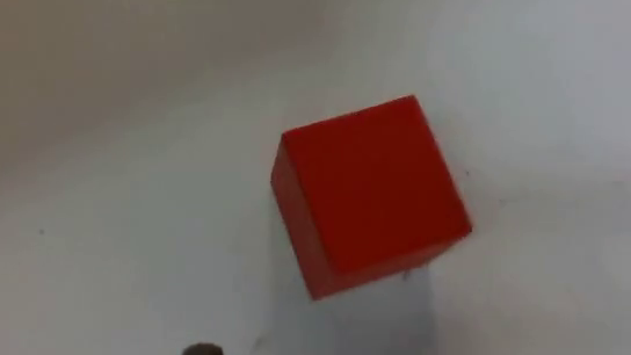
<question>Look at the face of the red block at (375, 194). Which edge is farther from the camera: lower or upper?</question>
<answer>upper</answer>
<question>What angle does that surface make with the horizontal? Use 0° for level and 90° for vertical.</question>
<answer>3°</answer>
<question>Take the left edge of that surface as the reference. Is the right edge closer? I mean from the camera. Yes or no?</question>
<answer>no</answer>
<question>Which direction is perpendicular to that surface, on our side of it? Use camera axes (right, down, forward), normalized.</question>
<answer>x=0.17, y=-0.30, z=-0.94</answer>
